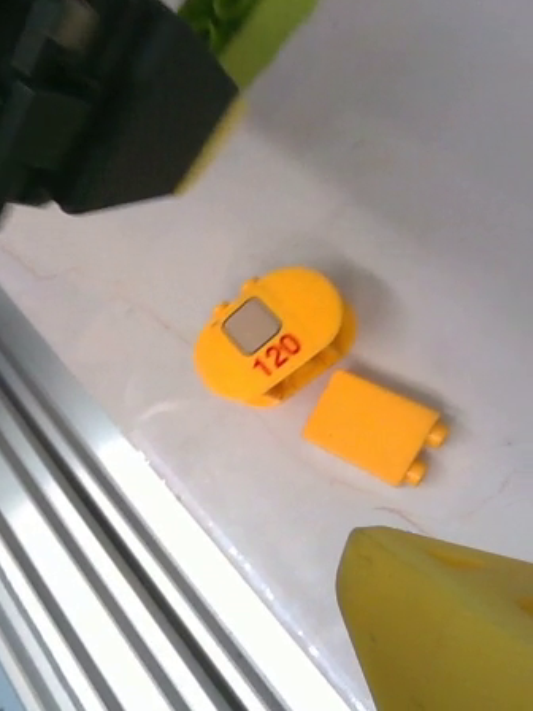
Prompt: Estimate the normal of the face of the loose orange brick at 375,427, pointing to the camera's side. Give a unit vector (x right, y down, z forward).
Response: [-0.25, -0.15, -0.96]

